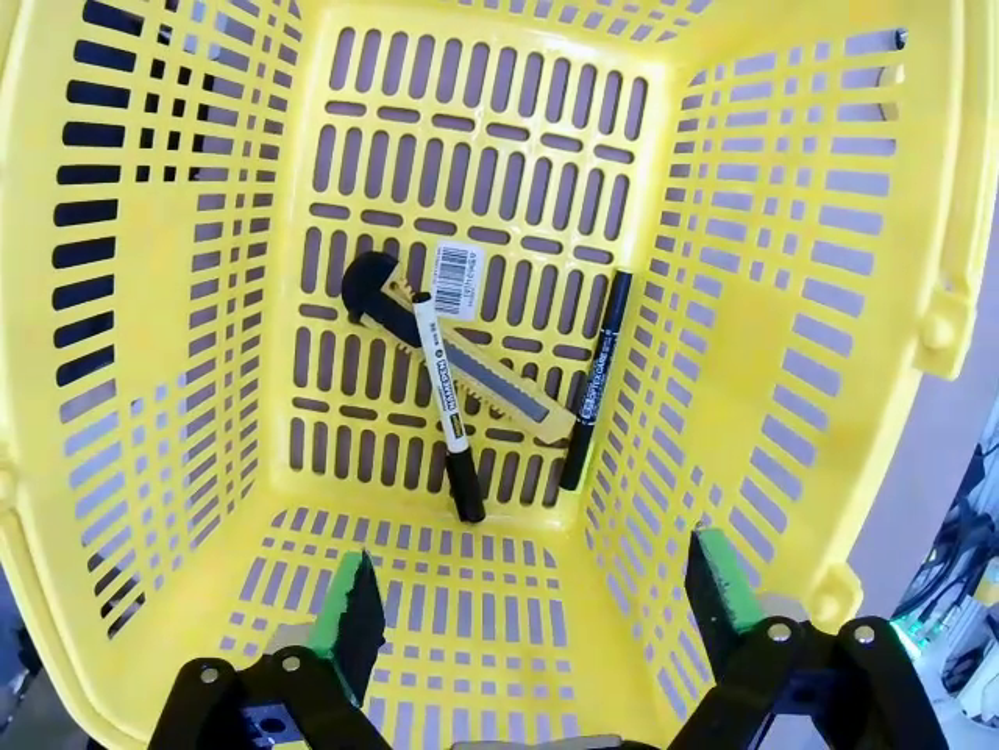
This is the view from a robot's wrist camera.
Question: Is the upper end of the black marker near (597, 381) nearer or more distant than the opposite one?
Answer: nearer

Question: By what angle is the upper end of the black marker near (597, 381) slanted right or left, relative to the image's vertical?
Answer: 15° right

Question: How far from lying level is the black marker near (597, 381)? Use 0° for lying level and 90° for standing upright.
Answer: 0°

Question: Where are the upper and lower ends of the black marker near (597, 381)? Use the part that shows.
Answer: (625, 272) and (566, 489)

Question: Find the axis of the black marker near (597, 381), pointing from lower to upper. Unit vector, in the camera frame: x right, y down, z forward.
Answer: [0.20, -0.93, -0.30]

